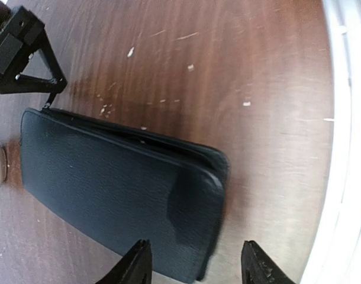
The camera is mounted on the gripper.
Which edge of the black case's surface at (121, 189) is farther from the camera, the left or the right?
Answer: The left edge
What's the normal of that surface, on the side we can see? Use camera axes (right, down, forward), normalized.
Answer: [-0.27, 0.04, -0.96]
